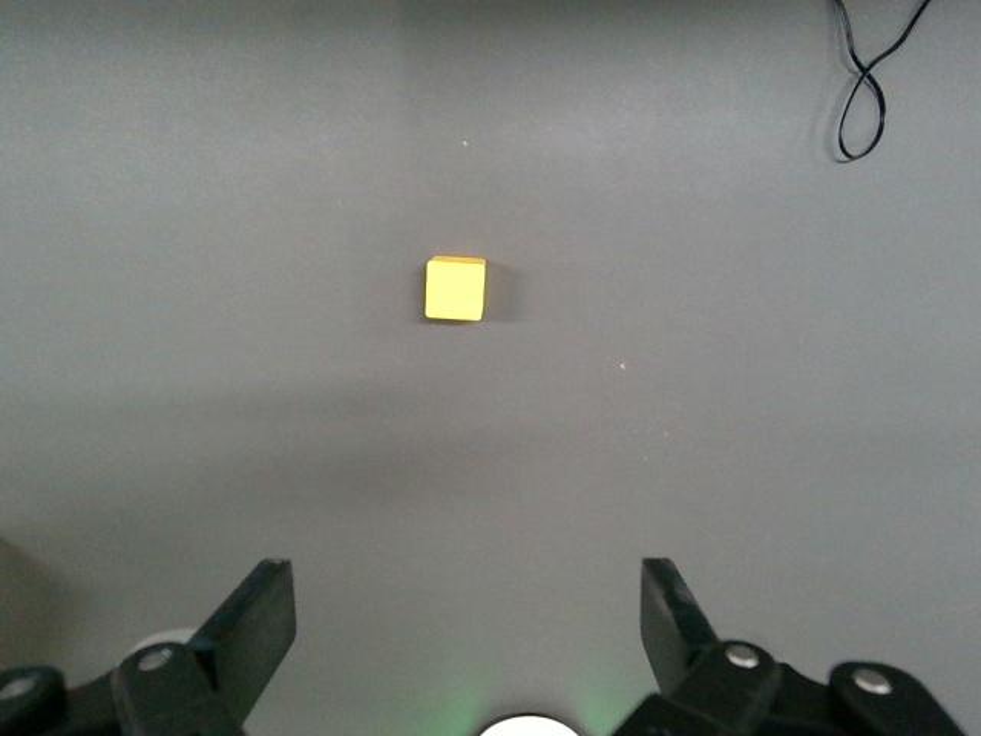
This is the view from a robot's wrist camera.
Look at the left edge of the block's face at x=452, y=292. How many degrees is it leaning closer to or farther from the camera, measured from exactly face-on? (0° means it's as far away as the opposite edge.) farther by 3 degrees
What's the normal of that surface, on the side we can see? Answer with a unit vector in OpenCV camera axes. (0.01, 0.23, -0.97)
